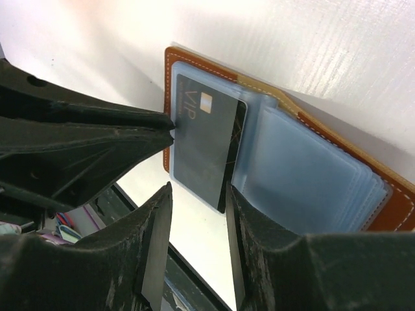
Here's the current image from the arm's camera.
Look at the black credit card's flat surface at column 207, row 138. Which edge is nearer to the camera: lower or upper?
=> Upper
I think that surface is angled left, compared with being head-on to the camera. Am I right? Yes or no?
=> Yes
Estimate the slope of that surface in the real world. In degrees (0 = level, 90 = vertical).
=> 1 deg
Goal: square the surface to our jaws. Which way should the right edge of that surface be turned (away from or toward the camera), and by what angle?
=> Turn it away from the camera by 43 deg
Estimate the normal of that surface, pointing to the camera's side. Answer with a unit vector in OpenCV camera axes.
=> (-0.69, 0.37, -0.62)
